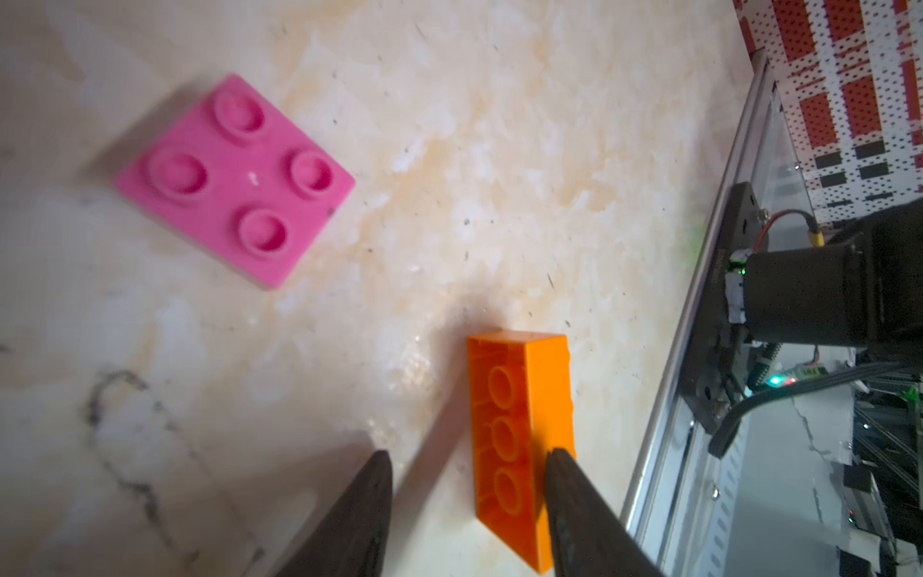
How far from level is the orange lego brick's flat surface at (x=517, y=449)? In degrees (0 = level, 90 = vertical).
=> 90°
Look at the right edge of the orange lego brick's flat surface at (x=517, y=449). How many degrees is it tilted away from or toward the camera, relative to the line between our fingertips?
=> 56° toward the camera
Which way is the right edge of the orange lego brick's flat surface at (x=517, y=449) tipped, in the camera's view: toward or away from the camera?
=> toward the camera
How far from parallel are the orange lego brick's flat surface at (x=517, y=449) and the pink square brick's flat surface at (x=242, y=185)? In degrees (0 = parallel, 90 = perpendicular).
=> 89°
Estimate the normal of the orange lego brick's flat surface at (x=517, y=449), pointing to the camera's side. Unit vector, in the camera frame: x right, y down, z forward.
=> [-0.84, 0.03, -0.55]
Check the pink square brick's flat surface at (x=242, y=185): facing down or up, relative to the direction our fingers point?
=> up
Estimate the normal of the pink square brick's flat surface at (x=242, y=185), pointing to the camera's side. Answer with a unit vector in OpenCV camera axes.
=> [0.53, -0.01, -0.85]
